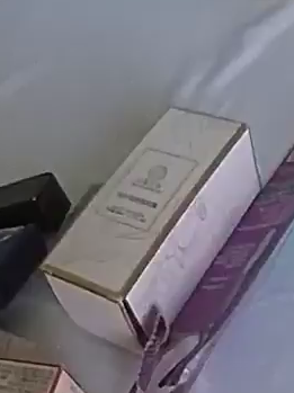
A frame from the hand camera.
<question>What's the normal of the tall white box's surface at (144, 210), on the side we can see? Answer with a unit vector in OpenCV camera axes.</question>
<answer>(-0.28, -0.66, -0.70)</answer>
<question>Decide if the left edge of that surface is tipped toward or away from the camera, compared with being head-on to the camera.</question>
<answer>away</answer>
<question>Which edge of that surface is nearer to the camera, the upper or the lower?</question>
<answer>lower</answer>
